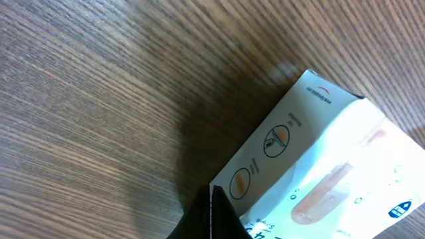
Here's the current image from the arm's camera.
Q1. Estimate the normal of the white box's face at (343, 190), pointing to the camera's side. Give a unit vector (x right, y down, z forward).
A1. (0.15, 0.45, -0.88)

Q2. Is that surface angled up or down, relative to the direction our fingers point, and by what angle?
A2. down by 1°

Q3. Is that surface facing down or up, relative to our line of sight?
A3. down

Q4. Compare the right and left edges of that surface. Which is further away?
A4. right

